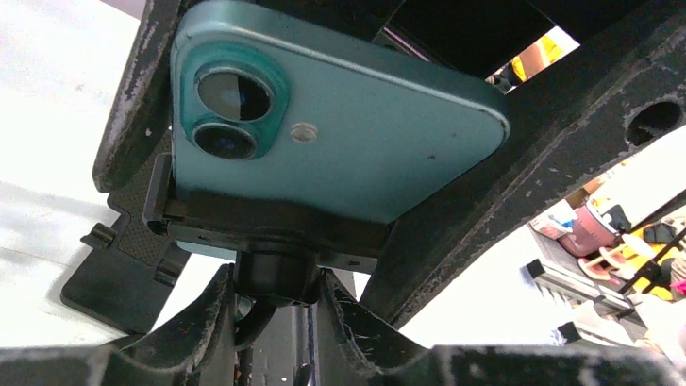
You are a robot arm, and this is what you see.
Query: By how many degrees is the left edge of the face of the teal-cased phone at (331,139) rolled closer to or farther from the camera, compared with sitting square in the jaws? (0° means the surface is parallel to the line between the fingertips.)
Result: farther from the camera by 5°
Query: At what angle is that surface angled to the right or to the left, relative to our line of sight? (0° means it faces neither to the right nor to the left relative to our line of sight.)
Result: to the left by 3°
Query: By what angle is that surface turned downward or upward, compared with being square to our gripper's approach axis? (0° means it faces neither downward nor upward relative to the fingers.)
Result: downward by 12°
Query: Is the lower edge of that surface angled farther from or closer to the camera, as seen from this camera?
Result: farther from the camera
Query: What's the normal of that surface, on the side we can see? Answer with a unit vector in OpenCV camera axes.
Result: (-0.02, 0.84, -0.55)
